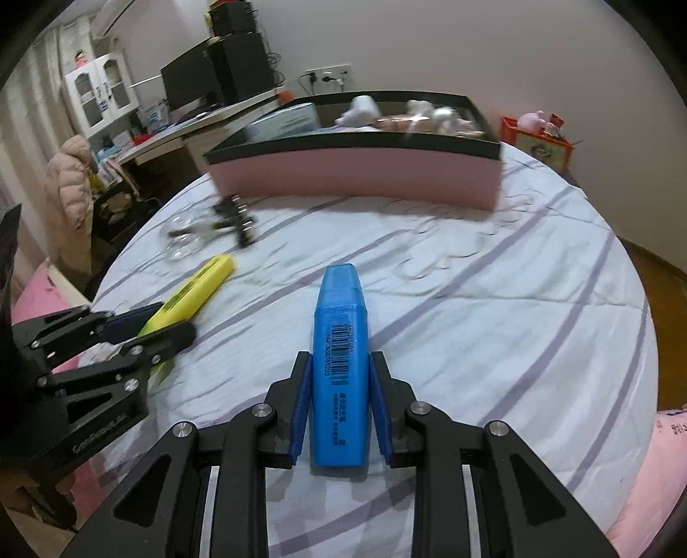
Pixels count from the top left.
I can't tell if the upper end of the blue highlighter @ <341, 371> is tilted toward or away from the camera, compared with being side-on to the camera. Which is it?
away from the camera
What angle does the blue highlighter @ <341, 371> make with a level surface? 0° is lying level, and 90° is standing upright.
7 degrees
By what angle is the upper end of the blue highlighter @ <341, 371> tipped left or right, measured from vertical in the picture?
2 degrees right
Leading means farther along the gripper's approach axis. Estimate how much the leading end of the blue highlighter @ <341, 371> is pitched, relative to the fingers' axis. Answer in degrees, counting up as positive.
44
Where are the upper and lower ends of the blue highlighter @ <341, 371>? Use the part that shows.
<343, 263> and <337, 478>
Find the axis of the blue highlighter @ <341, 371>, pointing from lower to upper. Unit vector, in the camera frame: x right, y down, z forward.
x=0.02, y=-0.82, z=0.57
